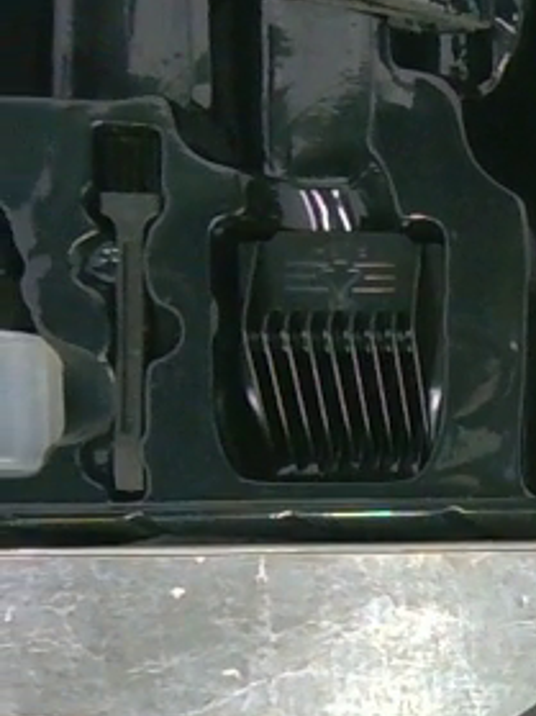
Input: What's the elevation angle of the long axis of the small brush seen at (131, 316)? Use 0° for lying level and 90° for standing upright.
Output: 0°
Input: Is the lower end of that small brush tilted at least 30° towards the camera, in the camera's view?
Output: no
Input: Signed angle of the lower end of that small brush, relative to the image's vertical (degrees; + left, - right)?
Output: 0
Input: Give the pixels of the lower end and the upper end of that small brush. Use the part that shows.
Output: (131, 496) and (129, 124)
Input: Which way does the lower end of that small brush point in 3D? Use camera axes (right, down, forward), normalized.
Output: (-0.04, 0.98, -0.20)
